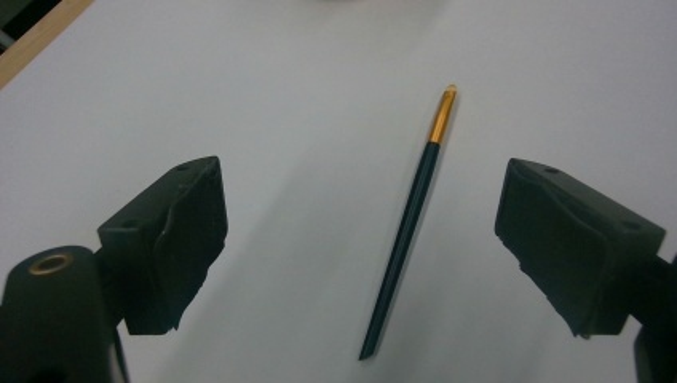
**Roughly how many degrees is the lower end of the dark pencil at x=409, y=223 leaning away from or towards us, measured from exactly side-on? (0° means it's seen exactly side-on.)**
Towards by 20°.

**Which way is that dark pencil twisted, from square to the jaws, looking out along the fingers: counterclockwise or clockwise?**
CW.

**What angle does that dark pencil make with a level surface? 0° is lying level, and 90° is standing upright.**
2°.

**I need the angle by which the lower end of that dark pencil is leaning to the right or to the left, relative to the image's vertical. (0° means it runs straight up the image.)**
Left by 17°.

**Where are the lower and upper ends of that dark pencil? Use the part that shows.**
x=365, y=362 and x=451, y=86

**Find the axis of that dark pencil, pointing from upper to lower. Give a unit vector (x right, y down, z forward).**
(-0.35, 0.88, -0.32)

